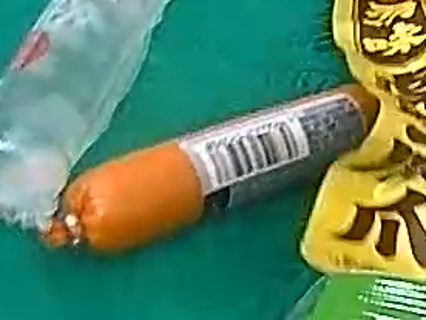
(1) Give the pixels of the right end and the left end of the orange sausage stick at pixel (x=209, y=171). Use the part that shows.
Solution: (x=377, y=111) and (x=44, y=240)
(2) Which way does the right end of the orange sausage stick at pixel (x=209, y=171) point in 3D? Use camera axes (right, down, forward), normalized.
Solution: x=0.82, y=-0.31, z=0.49
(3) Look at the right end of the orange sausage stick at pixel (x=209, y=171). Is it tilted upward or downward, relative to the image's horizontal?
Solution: up
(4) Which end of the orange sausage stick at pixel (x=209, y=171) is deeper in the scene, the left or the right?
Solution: right
